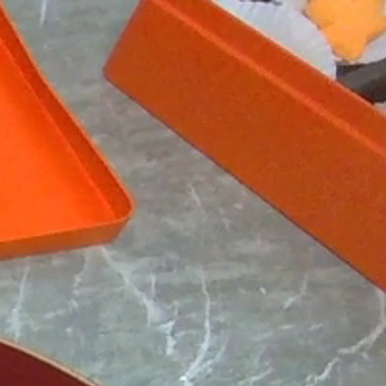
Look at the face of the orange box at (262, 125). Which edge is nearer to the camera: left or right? Right.
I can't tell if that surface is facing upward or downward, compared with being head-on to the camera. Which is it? Down.
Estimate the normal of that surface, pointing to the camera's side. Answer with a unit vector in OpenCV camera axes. [-0.62, 0.29, -0.73]
